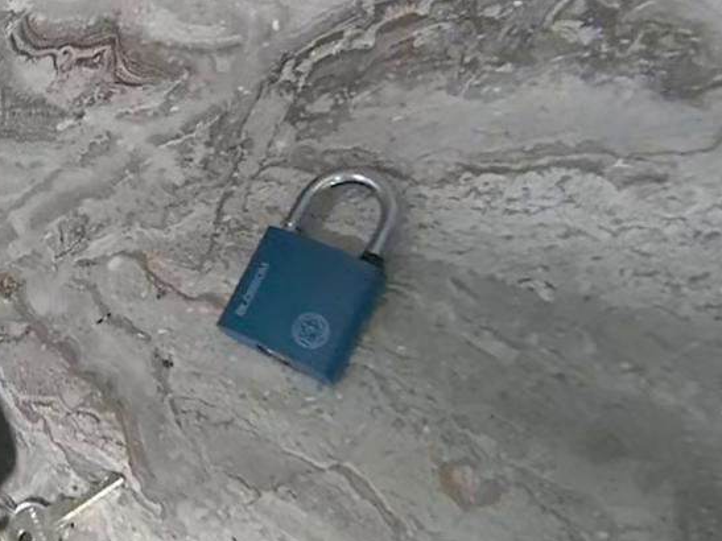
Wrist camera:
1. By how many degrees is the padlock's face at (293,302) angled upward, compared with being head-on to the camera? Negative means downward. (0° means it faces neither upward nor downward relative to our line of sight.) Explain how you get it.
Normal (right, down, forward): x=-0.16, y=-0.37, z=-0.92
Result: 20
